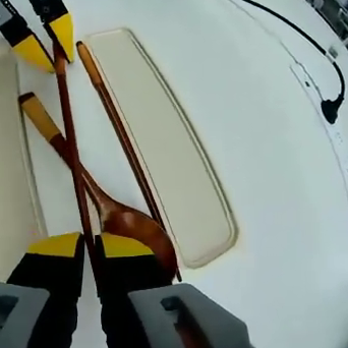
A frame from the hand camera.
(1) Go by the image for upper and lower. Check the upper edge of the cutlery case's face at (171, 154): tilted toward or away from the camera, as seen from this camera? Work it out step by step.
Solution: Normal (right, down, forward): (0.30, -0.26, -0.92)
Result: Away from the camera
